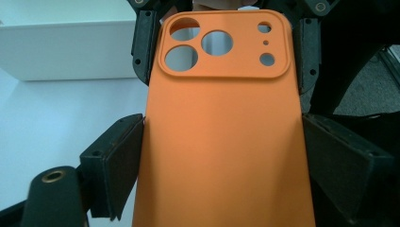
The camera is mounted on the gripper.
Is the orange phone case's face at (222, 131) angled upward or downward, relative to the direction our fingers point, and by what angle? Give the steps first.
Normal (right, down, forward): (-0.07, -0.27, -0.96)
Fingers: (0.00, -0.30, 0.95)
Result: Up by 33°

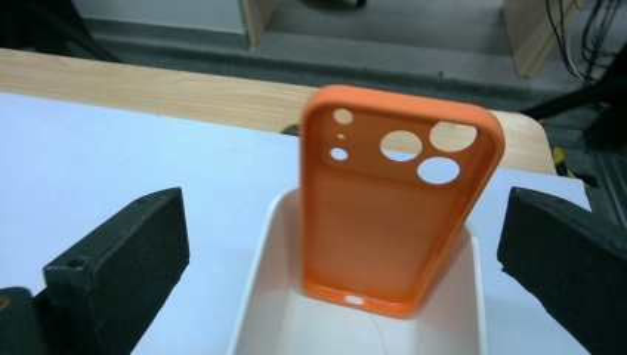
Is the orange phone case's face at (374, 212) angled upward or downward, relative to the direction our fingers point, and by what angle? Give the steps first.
Normal (right, down, forward): (-0.24, 0.66, -0.71)
Fingers: (-0.01, -0.31, 0.95)
Result: Down by 25°

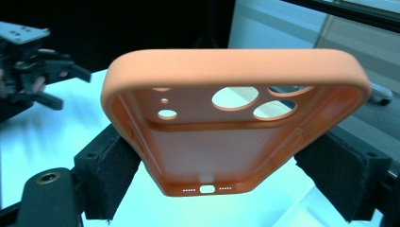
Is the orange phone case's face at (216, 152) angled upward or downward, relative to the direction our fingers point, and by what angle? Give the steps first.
Normal (right, down, forward): (0.02, 0.84, -0.54)
Fingers: (-0.01, -0.31, 0.95)
Result: Down by 39°

